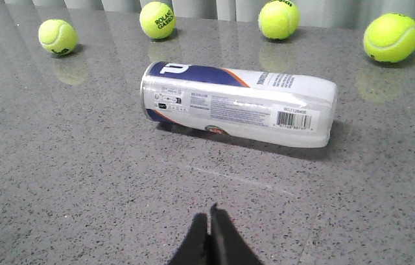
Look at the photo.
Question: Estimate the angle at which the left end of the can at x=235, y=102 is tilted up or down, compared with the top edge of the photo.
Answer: 11 degrees up.

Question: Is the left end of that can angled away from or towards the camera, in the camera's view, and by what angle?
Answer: 22 degrees away from the camera.

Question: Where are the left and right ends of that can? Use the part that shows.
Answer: x=141, y=83 and x=333, y=122

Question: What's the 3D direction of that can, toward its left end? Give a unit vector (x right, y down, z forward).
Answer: [-0.89, -0.22, 0.40]

